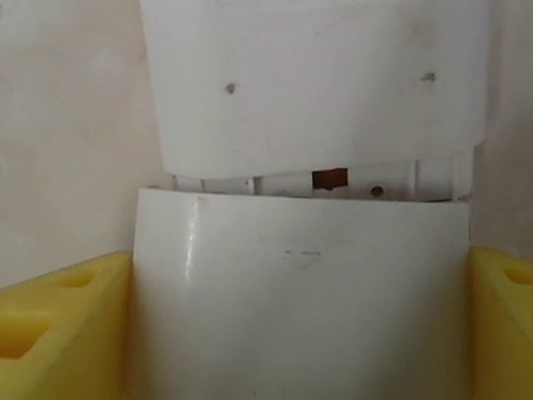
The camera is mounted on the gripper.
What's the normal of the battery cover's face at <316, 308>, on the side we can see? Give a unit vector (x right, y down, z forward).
(-0.01, 0.21, -0.98)
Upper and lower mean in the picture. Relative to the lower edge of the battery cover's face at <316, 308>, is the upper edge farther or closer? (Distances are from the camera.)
closer
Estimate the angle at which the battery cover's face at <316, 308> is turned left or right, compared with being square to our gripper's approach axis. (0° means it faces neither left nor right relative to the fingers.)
right by 2 deg
